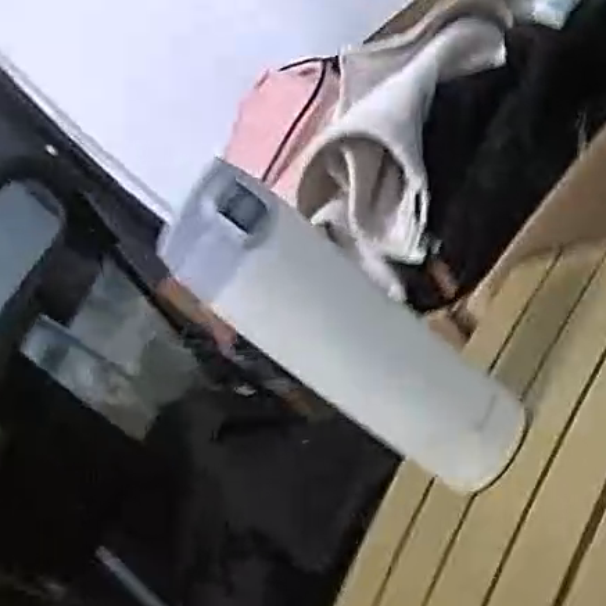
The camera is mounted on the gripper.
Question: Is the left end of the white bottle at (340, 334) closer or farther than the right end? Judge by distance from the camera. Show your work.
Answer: Ends: left (187, 196); right (504, 468)
Axis, right to left (right, down, forward): x=-0.76, y=-0.61, z=-0.22
Result: Closer

